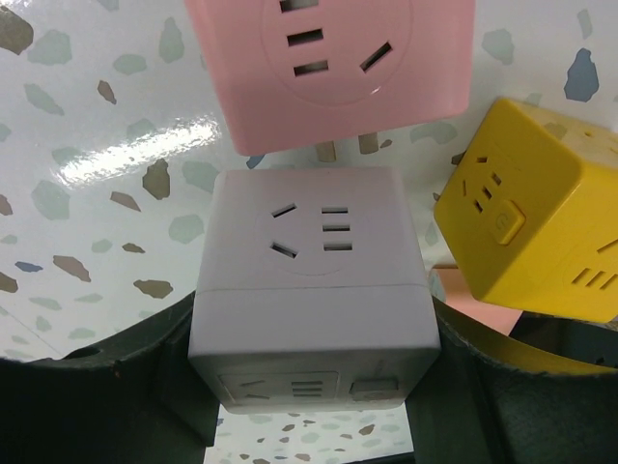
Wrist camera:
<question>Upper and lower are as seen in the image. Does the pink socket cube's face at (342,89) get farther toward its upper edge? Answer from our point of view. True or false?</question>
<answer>false</answer>
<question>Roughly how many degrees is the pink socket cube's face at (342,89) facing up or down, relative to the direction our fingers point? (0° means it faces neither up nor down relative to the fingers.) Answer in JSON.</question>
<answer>{"direction": "up", "degrees": 11}</answer>
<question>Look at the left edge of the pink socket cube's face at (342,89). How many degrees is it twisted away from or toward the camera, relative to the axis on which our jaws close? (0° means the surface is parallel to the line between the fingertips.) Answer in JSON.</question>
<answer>{"direction": "toward", "degrees": 2}</answer>
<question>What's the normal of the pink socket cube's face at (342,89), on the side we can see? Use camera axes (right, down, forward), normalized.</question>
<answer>[0.01, 0.62, -0.79]</answer>
